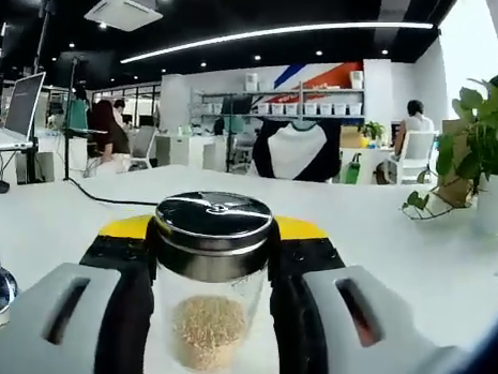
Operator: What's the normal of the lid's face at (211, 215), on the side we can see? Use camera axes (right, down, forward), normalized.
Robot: x=0.08, y=-0.91, z=-0.41
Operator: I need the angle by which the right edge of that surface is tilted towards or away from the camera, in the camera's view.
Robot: 4° away
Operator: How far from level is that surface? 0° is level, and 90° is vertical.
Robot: 10°
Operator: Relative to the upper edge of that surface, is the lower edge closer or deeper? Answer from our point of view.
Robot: closer
